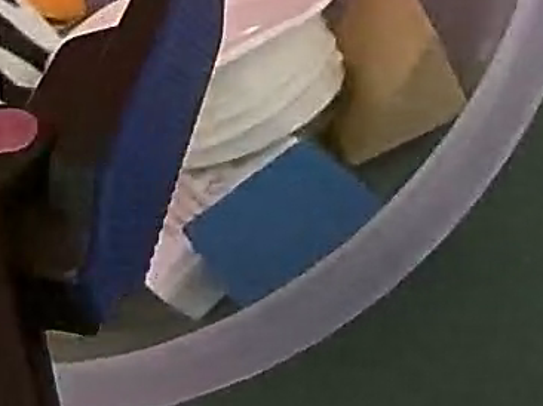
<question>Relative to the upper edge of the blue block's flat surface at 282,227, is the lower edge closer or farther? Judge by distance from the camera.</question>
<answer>Closer</answer>
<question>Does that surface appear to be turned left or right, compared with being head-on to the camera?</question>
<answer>Left</answer>
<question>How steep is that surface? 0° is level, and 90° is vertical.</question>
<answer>4°</answer>
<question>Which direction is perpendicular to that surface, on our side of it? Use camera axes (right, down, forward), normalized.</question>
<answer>[-0.40, -0.45, -0.80]</answer>
